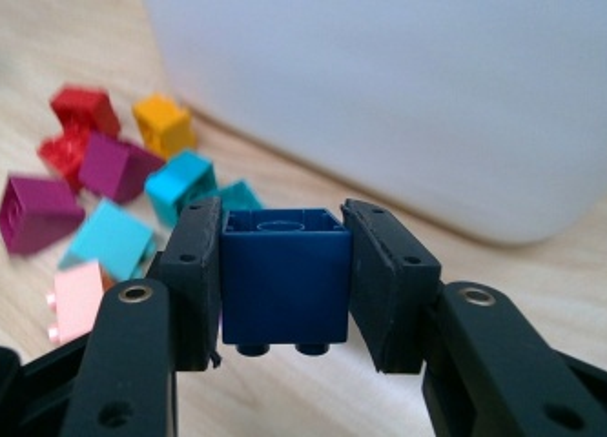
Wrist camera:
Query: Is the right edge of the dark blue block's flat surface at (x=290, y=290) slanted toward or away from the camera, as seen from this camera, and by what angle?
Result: away from the camera by 5 degrees
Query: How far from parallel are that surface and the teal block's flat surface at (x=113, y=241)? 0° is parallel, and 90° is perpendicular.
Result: 47 degrees
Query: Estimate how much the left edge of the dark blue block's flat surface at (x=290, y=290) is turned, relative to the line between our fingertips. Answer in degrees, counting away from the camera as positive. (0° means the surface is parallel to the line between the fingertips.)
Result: 1
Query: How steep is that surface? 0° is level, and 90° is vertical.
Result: 49 degrees
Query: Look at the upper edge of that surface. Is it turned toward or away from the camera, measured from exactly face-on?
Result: toward the camera
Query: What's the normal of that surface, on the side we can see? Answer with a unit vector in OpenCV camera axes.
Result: [0.12, 0.20, -0.97]
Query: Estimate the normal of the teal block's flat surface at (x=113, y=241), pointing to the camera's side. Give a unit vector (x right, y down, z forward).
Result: [0.66, -0.32, -0.68]
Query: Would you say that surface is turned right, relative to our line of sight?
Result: yes
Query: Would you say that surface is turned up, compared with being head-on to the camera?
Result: yes
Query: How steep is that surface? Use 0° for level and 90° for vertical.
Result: 42 degrees
